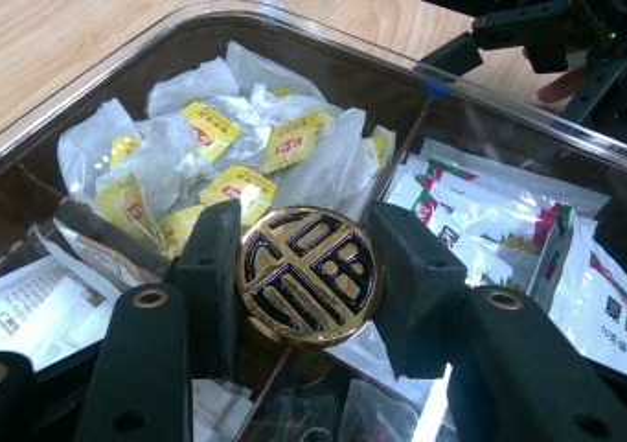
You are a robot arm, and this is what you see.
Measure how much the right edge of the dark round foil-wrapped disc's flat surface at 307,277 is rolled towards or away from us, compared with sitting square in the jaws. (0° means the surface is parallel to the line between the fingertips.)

towards us by 1°

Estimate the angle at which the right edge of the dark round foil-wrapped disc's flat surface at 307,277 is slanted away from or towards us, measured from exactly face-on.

away from us by 4°

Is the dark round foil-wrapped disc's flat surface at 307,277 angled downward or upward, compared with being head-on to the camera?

upward

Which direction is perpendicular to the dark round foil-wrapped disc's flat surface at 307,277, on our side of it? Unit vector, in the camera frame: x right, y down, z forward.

[0.08, -0.58, -0.81]

